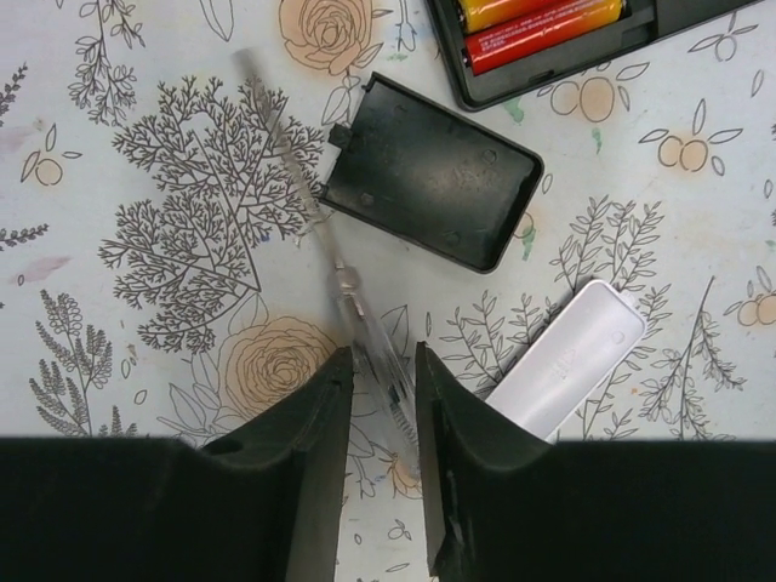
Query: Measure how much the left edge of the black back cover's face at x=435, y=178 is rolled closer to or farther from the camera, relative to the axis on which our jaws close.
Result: Closer to the camera by 3°.
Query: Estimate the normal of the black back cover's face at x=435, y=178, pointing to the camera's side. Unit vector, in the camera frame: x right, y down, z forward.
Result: (0.04, 0.18, -0.98)
